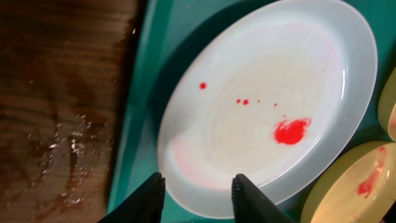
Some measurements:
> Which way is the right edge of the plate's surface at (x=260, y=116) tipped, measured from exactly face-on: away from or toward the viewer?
away
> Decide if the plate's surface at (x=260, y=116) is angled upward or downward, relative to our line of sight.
down
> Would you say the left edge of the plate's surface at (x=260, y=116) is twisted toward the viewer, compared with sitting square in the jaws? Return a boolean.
true
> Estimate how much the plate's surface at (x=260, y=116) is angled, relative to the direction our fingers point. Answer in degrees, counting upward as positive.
-4
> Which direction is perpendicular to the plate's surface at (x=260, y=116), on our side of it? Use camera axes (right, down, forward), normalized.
(0.32, 0.47, -0.82)
